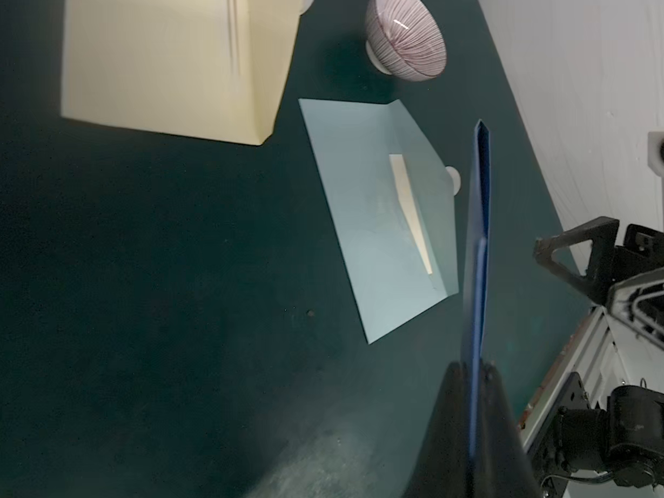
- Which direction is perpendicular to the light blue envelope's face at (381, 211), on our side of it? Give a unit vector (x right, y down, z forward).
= (0.42, -0.15, -0.90)
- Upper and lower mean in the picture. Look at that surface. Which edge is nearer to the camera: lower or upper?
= The lower edge.
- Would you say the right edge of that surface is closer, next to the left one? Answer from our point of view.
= No.
